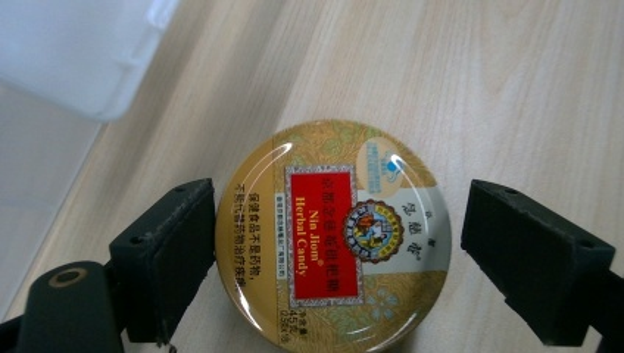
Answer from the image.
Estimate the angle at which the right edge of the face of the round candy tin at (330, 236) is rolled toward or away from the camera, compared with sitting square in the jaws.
1 degree away
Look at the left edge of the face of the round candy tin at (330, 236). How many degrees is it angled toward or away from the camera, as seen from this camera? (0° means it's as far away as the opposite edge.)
4 degrees toward
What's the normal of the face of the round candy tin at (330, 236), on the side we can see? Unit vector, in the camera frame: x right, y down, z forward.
[0.02, -0.19, -0.98]
